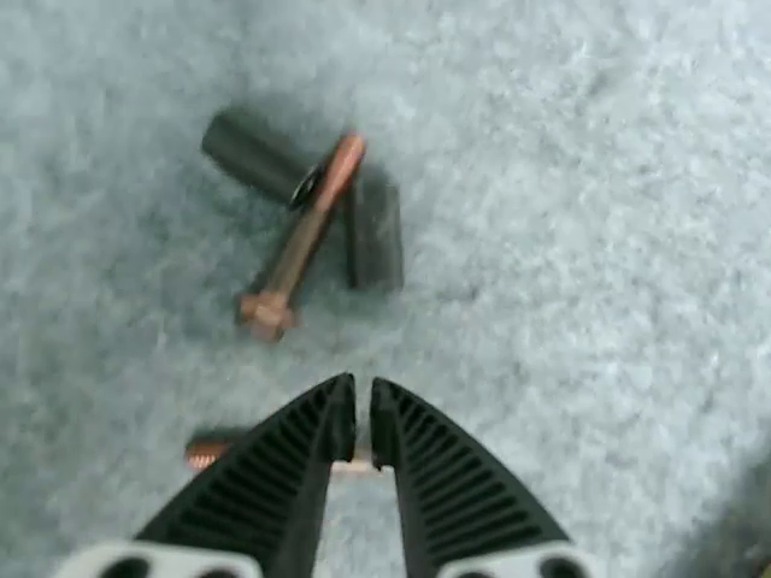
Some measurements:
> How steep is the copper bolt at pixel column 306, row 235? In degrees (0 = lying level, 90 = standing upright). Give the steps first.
Ends: lower column 254, row 334; upper column 359, row 136
Axis, upper to lower (right, down, forward): [-0.41, 0.87, -0.26]
Up: [0.13, -0.17, -0.98]
Result: 3 degrees
